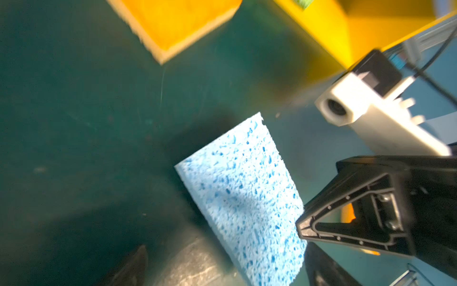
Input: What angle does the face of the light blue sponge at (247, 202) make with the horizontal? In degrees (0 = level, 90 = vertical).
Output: 5°
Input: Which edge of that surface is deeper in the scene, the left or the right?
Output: the right edge
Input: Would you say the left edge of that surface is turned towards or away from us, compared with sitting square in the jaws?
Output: towards us
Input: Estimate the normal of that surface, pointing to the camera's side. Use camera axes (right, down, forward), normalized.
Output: x=0.50, y=-0.21, z=-0.84
